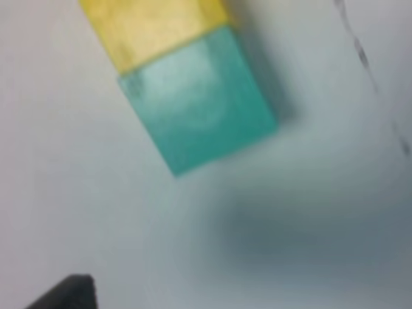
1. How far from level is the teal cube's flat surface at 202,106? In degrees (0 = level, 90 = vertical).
3 deg
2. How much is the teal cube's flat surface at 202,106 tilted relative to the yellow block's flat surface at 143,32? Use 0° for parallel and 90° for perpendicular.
3 deg
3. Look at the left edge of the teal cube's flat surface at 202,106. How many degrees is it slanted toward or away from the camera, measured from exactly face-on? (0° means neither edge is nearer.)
away by 5 deg
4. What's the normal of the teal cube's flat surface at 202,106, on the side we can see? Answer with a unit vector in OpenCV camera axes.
[-0.08, 0.20, -0.98]
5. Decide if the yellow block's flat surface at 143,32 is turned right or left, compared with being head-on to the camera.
left
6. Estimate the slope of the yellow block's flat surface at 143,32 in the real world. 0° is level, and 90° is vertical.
0 deg
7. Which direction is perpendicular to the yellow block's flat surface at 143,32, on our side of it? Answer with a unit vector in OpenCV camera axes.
[-0.13, 0.22, -0.97]
